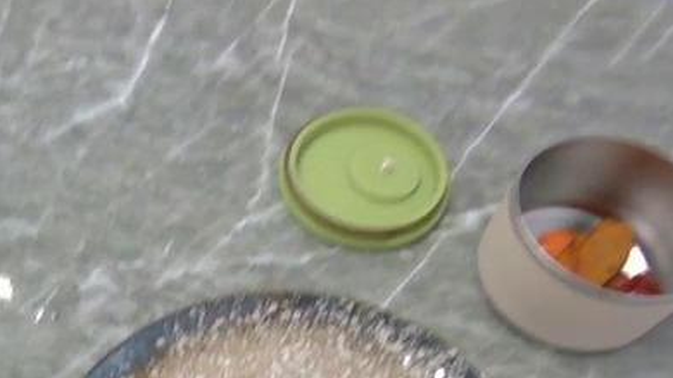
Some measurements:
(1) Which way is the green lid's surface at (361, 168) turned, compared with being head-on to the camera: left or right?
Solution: right
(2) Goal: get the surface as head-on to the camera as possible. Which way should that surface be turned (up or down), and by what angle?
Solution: turn it down by 45°
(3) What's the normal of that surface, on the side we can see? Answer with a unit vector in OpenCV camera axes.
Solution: [0.12, -0.69, -0.72]
